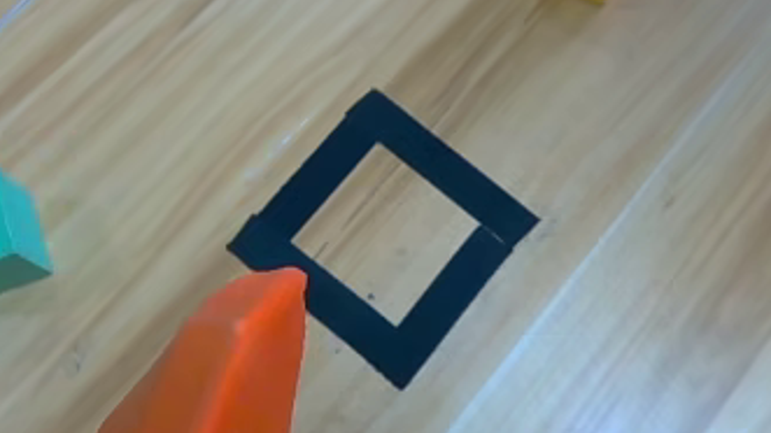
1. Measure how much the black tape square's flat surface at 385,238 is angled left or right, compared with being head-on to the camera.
left by 3 deg
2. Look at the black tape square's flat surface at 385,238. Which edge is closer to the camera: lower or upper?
lower
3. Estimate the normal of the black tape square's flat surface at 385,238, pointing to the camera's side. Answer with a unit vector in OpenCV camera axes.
x=-0.04, y=-0.27, z=-0.96
